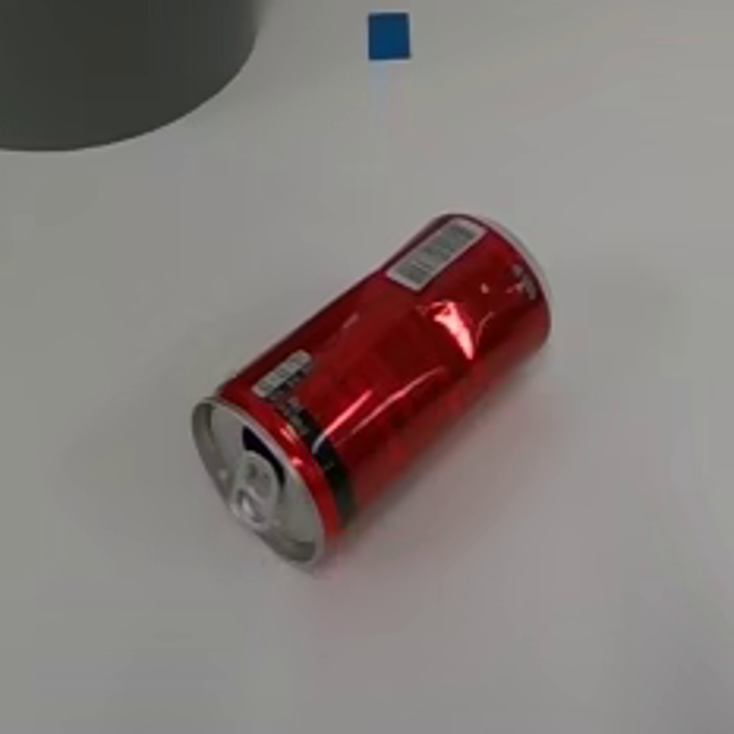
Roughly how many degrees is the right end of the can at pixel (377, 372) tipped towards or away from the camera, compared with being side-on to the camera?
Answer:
26 degrees away.
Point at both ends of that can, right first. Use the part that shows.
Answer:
(514, 239) and (232, 512)
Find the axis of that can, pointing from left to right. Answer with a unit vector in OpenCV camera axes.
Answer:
(0.66, -0.61, 0.43)
